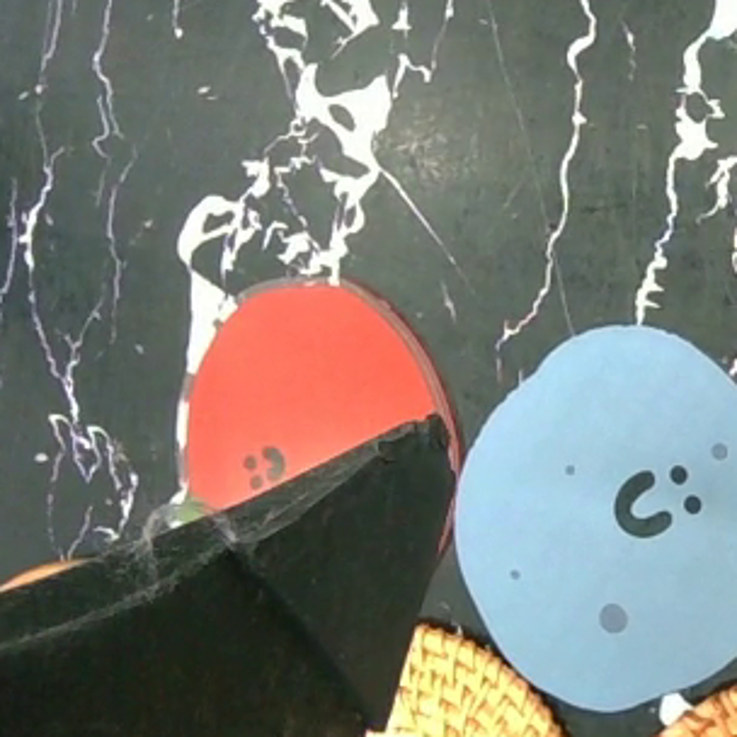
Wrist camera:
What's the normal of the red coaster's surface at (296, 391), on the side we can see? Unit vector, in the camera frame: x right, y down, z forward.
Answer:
(-0.57, 0.01, -0.82)
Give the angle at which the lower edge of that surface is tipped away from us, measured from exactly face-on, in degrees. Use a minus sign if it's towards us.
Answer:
2
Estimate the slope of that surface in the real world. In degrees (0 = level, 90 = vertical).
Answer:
1°
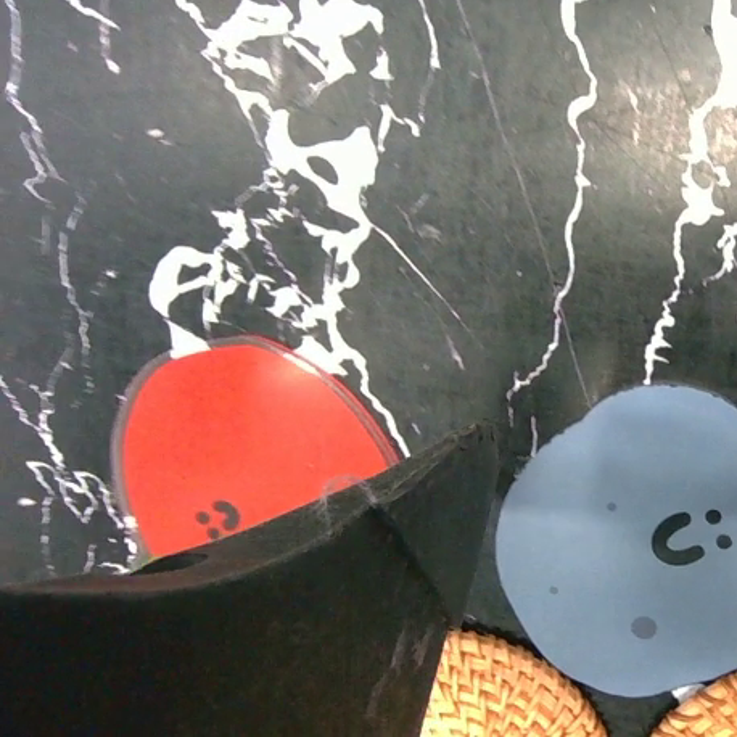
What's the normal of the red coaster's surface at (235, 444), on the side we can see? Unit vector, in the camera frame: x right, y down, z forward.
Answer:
(-0.46, 0.19, -0.87)
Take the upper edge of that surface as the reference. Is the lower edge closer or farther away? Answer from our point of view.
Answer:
Farther away
